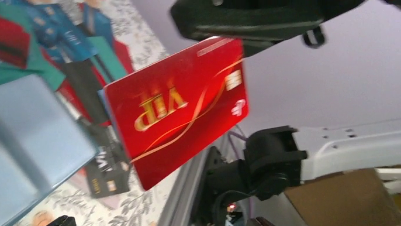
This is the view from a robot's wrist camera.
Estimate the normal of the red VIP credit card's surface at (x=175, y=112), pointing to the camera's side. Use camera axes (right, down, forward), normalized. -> x=0.71, y=0.17, z=-0.68
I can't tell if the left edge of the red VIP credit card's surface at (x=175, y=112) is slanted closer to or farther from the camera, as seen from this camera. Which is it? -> Closer to the camera.
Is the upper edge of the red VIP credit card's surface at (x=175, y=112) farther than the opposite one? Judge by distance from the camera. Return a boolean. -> False
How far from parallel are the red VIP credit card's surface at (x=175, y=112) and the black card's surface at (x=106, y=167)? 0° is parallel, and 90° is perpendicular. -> 43°.
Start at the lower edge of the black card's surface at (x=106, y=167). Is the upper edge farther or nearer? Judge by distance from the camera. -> Farther.
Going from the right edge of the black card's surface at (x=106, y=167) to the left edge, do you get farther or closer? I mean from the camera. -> Closer.
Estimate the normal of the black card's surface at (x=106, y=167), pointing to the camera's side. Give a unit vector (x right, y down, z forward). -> x=0.80, y=-0.48, z=-0.36
